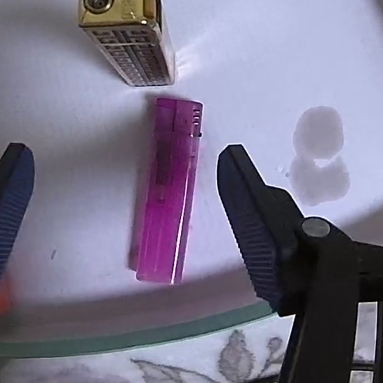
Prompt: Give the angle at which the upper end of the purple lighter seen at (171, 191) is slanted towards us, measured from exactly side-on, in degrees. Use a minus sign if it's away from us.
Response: 7

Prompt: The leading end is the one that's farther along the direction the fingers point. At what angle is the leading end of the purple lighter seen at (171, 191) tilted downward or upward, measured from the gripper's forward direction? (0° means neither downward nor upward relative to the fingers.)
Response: 61° upward

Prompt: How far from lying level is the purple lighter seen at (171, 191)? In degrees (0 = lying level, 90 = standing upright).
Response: 1°

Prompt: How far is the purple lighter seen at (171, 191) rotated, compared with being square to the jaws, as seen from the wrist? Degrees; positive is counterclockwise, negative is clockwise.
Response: -8

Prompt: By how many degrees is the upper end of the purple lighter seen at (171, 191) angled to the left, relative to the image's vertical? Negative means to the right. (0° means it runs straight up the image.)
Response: -7

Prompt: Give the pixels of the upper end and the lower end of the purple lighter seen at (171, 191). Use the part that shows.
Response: (181, 98) and (157, 282)

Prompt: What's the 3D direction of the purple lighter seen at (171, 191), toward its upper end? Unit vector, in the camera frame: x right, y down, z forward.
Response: (0.11, -0.99, -0.11)

